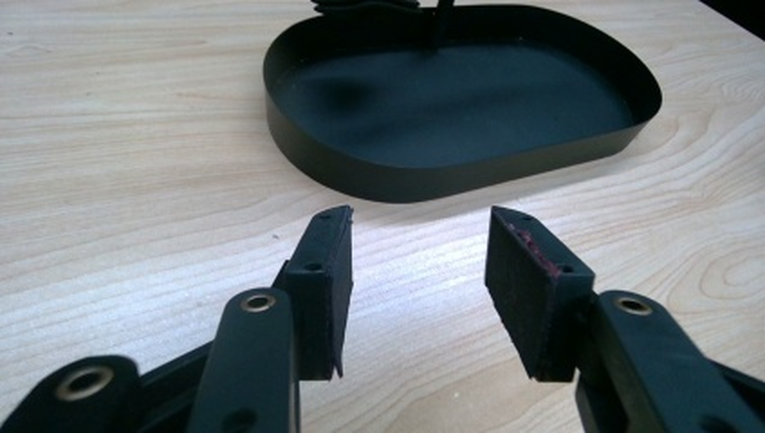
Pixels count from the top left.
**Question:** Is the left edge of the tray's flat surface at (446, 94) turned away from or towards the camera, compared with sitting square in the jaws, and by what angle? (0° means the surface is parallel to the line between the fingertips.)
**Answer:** 10 degrees towards the camera

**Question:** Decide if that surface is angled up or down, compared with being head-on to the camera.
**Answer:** up

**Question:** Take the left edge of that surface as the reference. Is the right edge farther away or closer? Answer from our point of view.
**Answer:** farther away

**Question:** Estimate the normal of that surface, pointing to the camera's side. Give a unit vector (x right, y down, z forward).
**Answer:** [0.18, -0.57, -0.80]

